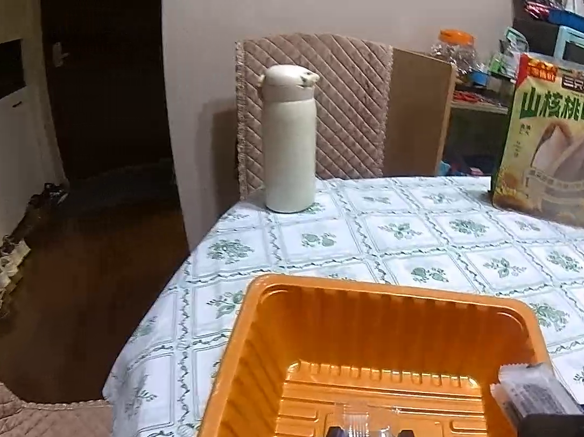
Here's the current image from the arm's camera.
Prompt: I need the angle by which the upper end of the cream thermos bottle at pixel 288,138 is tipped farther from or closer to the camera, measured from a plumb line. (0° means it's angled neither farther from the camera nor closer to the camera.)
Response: 0°

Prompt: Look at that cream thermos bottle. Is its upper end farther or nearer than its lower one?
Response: Nearer

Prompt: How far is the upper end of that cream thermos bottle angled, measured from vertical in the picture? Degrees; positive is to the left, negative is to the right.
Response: 1

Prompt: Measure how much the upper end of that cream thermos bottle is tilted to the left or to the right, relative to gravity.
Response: Left by 1°

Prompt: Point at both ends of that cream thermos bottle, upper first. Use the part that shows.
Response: 289,64 and 290,212

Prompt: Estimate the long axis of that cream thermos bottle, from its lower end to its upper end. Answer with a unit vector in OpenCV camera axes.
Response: [-0.04, -0.87, -0.50]

